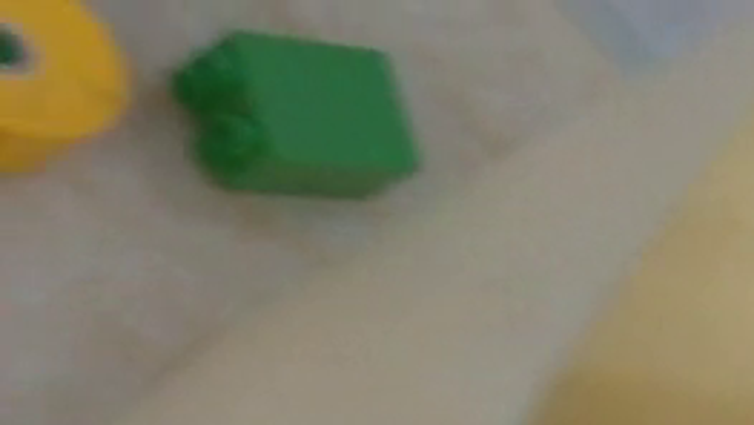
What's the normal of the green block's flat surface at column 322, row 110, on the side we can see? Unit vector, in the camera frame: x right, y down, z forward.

x=0.48, y=-0.25, z=-0.84

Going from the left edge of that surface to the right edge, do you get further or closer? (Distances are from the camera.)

further

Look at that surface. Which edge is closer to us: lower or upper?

lower

